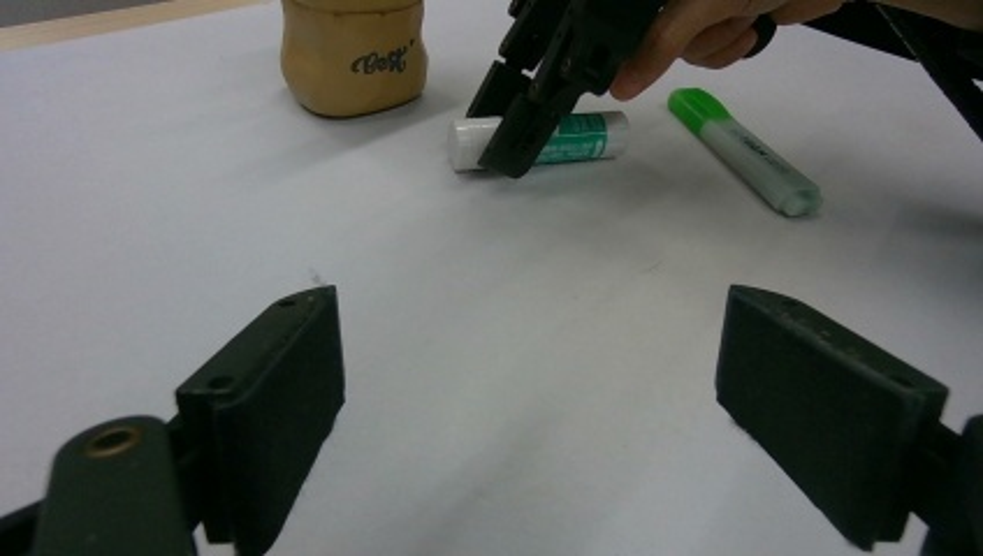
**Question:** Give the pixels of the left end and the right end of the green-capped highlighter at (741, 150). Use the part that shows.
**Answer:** (674, 89) and (811, 215)

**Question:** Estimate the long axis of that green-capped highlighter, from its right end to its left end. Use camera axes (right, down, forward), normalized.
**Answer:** [-0.29, -0.71, 0.64]

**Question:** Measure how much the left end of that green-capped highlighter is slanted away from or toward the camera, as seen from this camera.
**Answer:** away by 37 degrees

